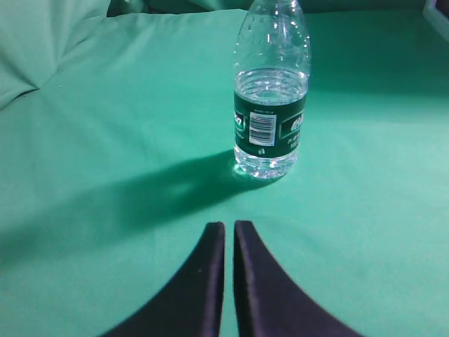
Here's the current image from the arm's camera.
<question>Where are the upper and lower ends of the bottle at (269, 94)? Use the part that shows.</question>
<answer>(273, 0) and (265, 178)</answer>
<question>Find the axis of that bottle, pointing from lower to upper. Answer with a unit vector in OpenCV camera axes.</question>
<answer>x=-0.03, y=-0.81, z=-0.58</answer>
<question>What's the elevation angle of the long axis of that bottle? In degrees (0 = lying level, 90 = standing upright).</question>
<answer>83°</answer>
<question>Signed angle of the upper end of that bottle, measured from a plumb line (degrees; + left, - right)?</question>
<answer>1</answer>
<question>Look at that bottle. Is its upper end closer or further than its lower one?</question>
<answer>closer</answer>
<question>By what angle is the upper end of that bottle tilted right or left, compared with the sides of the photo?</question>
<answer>right by 2°</answer>
